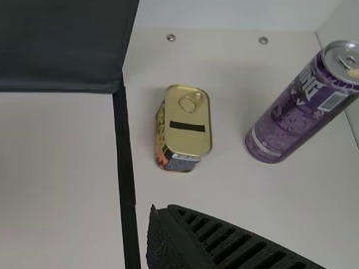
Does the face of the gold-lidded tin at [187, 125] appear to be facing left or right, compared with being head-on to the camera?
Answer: right
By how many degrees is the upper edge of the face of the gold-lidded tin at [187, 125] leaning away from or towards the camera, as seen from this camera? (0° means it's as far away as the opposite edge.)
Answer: 36 degrees away
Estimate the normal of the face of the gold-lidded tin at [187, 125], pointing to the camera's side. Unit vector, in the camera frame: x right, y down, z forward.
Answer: (0.31, -0.54, -0.78)
